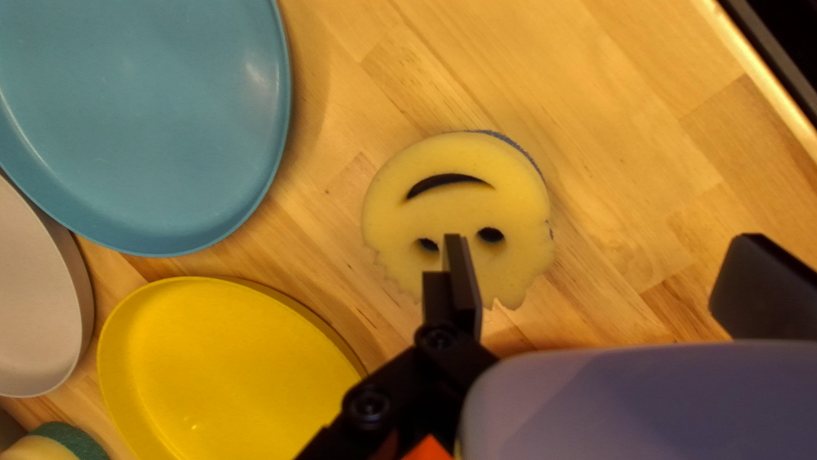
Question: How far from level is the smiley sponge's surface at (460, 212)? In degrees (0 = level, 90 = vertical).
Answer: 4°

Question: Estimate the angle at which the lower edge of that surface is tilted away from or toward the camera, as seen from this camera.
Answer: 21° away

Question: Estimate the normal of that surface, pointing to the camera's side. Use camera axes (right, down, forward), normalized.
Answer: [-0.22, 0.40, -0.89]

